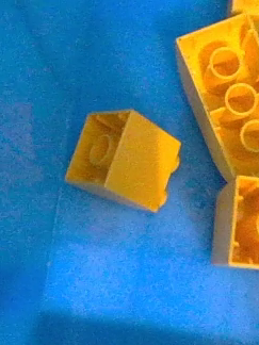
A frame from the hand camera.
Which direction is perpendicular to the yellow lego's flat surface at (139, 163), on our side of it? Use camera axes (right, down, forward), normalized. (0.48, 0.06, -0.88)
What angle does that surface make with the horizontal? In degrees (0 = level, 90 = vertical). 36°
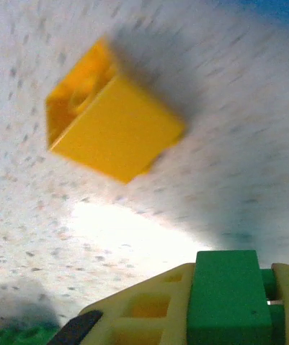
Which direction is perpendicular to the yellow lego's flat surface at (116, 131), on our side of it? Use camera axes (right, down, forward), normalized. (0.18, 0.63, -0.75)
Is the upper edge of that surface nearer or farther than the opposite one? Nearer
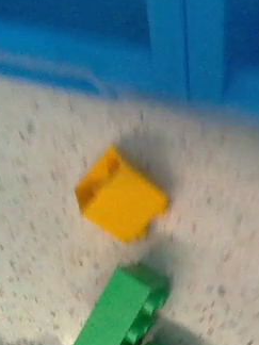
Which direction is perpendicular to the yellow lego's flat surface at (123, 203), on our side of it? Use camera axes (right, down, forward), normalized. (0.15, 0.32, -0.93)
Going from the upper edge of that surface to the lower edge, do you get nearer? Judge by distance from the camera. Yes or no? No
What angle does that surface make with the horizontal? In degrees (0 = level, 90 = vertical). 38°
